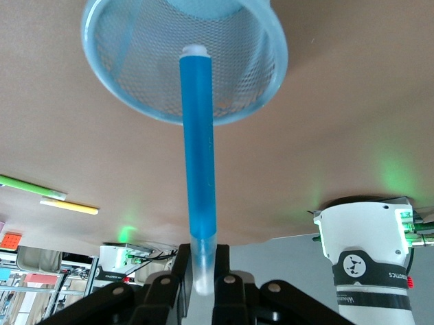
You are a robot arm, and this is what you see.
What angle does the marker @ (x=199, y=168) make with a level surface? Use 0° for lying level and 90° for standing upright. 48°
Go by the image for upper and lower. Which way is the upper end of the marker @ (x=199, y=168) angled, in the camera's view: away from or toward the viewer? toward the viewer
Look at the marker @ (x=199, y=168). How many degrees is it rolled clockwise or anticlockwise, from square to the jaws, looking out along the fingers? anticlockwise by 1°
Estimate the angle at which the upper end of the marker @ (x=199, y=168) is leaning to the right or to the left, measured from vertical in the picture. to the left by 3°
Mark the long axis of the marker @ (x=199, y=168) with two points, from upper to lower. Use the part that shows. (x=193, y=44) and (x=206, y=295)
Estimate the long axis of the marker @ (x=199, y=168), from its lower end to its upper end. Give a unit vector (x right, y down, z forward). [-0.03, -0.97, -0.25]
